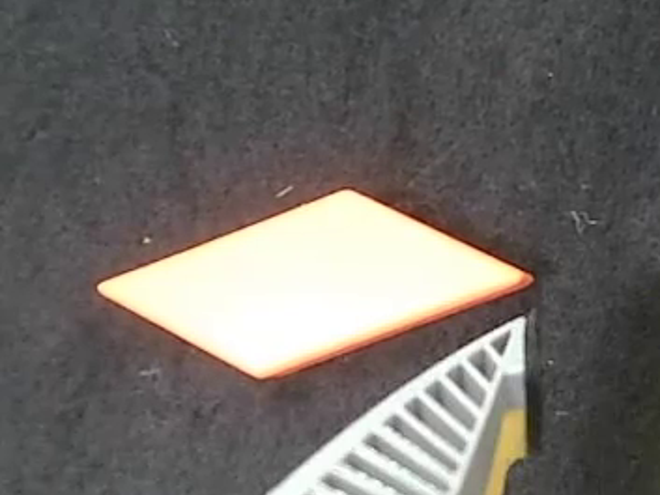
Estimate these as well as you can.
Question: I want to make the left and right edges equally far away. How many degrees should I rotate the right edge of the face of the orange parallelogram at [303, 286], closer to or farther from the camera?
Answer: turn it farther from the camera by 27 degrees

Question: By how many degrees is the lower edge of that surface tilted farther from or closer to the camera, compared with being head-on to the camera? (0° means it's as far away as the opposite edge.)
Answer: closer to the camera by 8 degrees

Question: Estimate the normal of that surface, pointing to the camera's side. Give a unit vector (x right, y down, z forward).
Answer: (-0.43, -0.16, -0.89)

